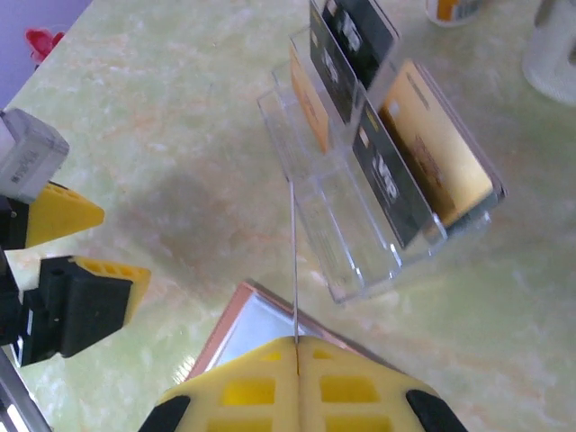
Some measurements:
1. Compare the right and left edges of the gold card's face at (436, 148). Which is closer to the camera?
right
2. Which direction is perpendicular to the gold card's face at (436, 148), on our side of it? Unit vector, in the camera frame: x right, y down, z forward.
x=-0.93, y=0.16, z=-0.34
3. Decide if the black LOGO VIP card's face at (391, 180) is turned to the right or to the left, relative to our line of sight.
left
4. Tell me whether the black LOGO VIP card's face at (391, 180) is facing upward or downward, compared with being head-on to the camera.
down
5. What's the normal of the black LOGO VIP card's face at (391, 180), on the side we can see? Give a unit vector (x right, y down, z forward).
x=-0.95, y=0.27, z=-0.15
